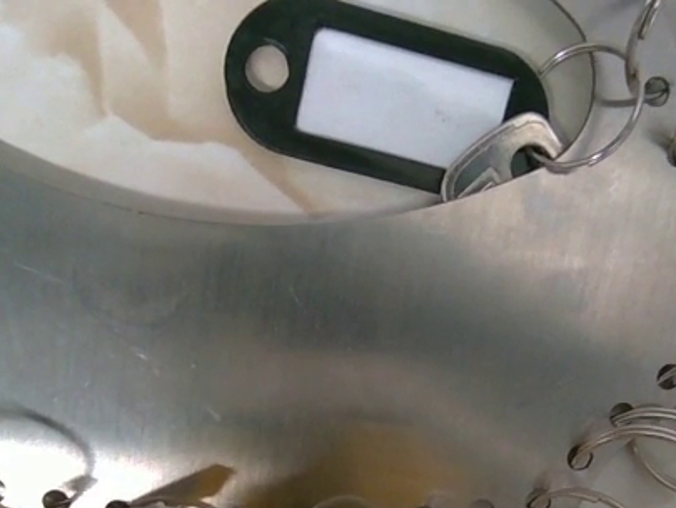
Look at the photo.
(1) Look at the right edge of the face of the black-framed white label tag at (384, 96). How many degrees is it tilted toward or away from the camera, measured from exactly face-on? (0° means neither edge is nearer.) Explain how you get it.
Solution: Normal (right, down, forward): (0.06, -0.01, -1.00)
Result: 8° away from the camera.
